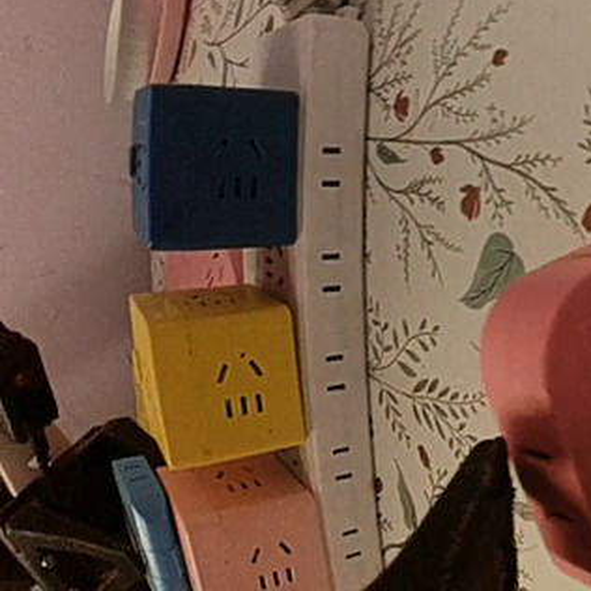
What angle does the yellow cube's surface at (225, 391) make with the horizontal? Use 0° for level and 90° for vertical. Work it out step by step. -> Normal (right, down, forward): (0.36, 0.25, -0.90)
Up: (-0.93, 0.09, -0.36)
Result: 89 deg
